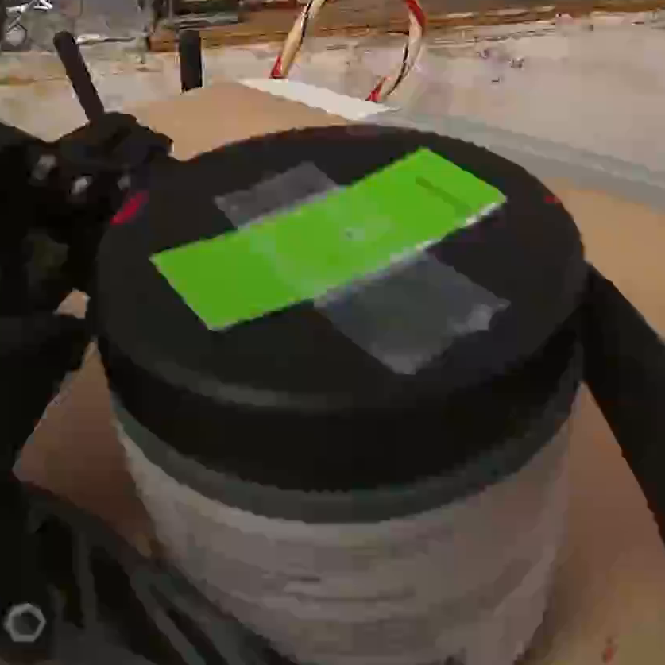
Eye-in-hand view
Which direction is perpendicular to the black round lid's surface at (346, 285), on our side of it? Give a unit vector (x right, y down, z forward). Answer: [-0.05, -0.71, -0.71]
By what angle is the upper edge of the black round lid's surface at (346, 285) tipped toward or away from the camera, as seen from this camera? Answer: Away by 48 degrees.
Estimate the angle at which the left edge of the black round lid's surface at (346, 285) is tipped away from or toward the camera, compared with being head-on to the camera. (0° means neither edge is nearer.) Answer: Away by 4 degrees.
